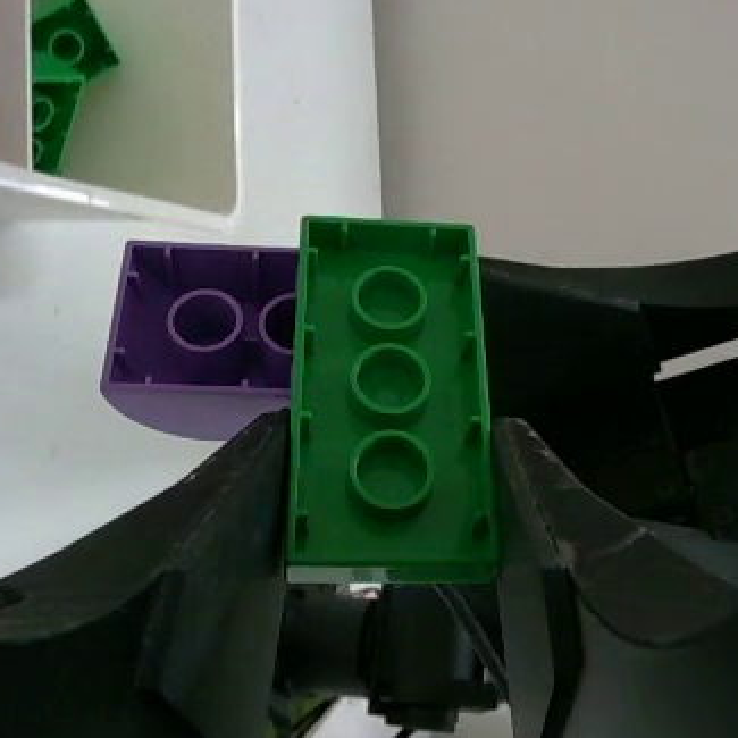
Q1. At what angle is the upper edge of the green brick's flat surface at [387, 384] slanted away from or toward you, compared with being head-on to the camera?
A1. Away by 31 degrees.

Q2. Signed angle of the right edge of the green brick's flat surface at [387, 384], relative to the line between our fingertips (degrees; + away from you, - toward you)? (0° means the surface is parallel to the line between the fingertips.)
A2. 8

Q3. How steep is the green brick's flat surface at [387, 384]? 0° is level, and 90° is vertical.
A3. 68 degrees.

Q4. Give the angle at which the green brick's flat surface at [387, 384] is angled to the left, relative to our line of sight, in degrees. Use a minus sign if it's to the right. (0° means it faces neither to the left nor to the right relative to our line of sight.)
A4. -6

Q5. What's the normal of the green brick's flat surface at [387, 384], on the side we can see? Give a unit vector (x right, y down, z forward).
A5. x=0.07, y=-0.53, z=-0.85

